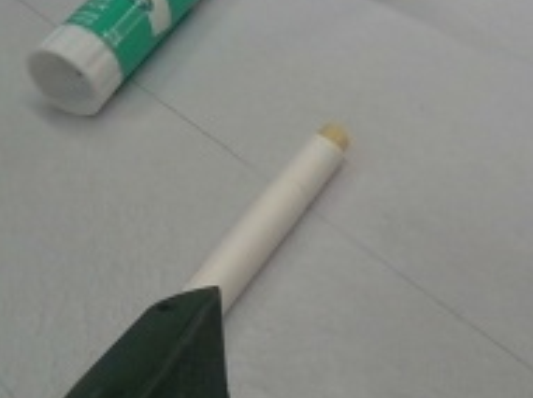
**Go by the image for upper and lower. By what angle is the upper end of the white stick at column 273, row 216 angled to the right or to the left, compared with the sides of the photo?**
40° to the right

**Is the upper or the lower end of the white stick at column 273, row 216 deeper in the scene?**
the upper end

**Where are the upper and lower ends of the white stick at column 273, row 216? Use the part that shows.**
column 344, row 130 and column 201, row 301

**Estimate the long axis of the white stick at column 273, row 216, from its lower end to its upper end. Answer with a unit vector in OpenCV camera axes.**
[0.55, -0.64, 0.54]

